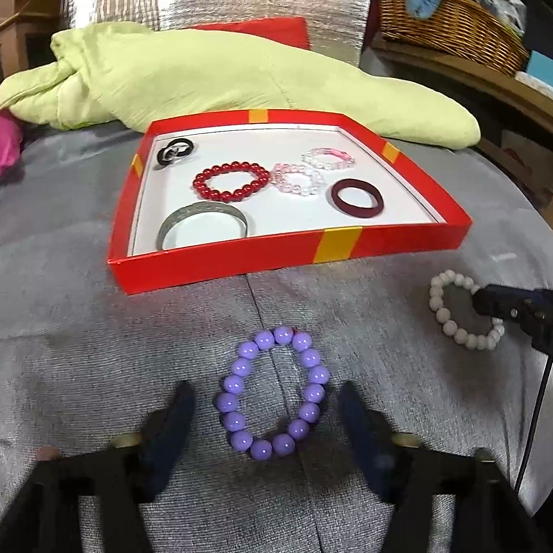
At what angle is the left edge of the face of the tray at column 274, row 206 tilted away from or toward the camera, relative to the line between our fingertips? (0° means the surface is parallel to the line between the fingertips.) 0 deg.
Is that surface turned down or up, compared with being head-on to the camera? Up.
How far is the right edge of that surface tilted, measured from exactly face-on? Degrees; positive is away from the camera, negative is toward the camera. 5
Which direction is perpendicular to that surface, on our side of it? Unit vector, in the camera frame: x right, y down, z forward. [0.06, -0.66, -0.75]
